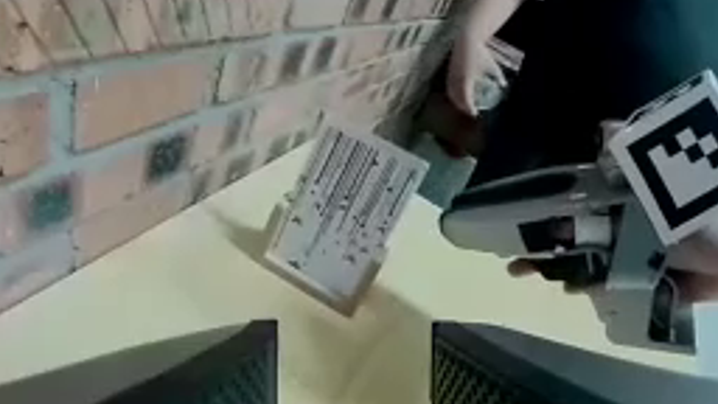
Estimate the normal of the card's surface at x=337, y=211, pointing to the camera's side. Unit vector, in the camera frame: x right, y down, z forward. [-0.15, 0.26, -0.95]
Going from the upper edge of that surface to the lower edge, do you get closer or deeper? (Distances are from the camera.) deeper
